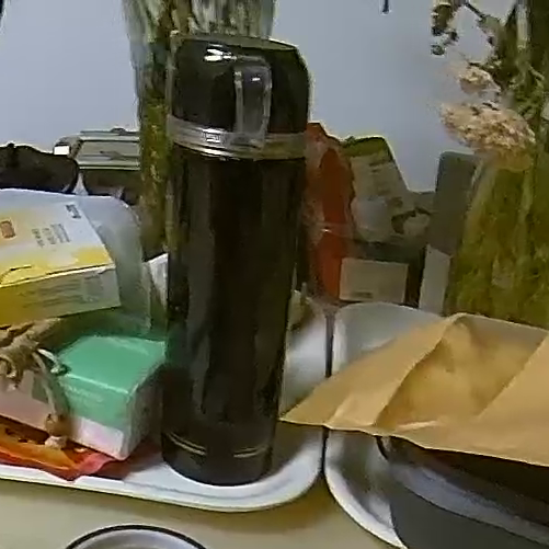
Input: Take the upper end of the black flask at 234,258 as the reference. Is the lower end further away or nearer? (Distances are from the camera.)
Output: further away
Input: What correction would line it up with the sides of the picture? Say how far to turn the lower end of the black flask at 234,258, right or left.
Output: turn it right by 5 degrees
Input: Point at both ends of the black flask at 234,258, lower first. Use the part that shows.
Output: 210,485 and 247,35
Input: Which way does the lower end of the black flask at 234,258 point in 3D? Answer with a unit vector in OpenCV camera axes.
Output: [-0.14, 0.90, 0.42]
